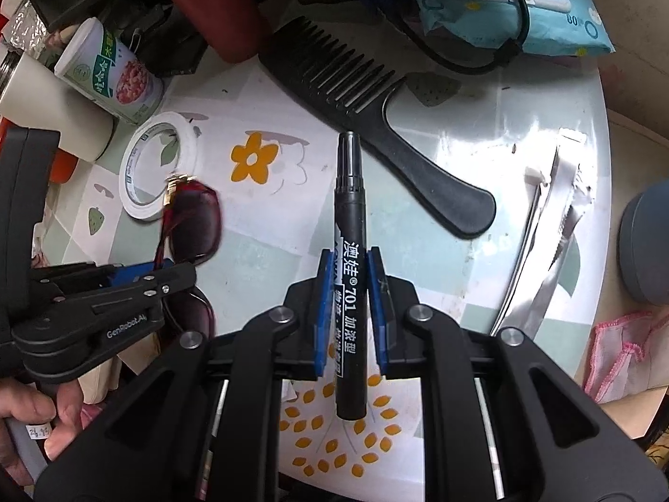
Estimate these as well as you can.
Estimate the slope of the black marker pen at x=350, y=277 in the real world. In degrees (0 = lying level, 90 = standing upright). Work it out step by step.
Ends: upper x=349, y=131; lower x=351, y=420
Axis, lower to upper (right, down, forward): [0.00, -1.00, 0.03]
Up: [-0.24, -0.09, -0.97]
Result: 3 deg
